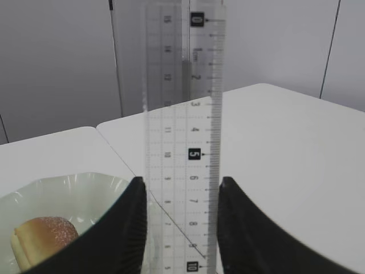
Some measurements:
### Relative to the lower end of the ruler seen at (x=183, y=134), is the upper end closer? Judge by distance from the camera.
yes

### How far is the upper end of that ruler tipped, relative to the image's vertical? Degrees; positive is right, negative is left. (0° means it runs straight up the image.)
1

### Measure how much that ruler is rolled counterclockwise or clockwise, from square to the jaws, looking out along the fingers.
clockwise by 1°

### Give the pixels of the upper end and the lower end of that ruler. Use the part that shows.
(x=185, y=0) and (x=182, y=273)

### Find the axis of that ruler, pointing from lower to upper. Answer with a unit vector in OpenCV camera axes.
(0.01, -0.98, -0.22)

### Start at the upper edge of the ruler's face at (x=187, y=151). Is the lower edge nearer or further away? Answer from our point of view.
further away

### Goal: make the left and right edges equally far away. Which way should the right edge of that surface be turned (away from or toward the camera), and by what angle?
turn it toward the camera by 2°

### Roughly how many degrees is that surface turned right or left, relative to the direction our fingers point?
0°

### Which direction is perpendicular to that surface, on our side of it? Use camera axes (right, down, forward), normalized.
(0.02, 0.22, -0.97)

